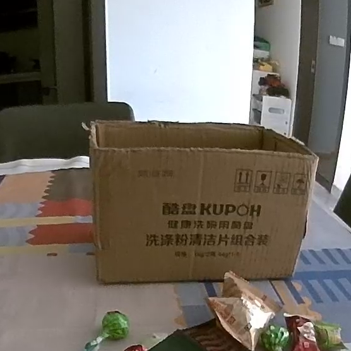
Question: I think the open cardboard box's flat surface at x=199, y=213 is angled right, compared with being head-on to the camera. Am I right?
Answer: yes

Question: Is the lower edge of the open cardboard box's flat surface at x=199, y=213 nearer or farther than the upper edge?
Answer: farther

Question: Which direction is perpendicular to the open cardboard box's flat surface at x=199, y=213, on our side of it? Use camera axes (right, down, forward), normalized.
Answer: [0.16, 0.33, -0.93]

